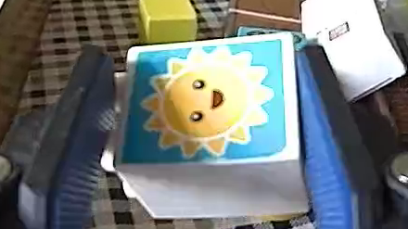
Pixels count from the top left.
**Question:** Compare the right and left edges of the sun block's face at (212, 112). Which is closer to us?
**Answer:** The right edge.

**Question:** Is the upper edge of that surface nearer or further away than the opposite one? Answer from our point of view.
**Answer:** Further away.

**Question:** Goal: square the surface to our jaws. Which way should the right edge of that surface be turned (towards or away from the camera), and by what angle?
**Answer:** Turn it away from the camera by 11°.

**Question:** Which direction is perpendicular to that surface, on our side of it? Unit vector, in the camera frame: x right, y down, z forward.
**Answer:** (-0.18, -0.45, -0.87)

